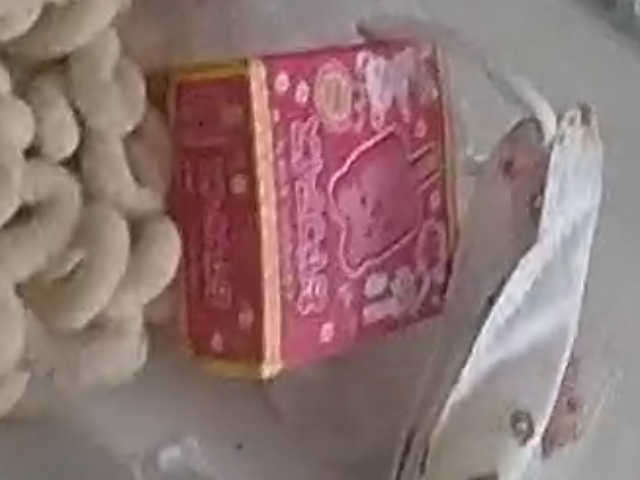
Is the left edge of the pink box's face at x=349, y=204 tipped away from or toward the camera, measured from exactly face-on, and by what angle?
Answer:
Toward by 48°.
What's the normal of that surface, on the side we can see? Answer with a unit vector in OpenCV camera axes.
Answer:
[0.73, 0.06, -0.68]
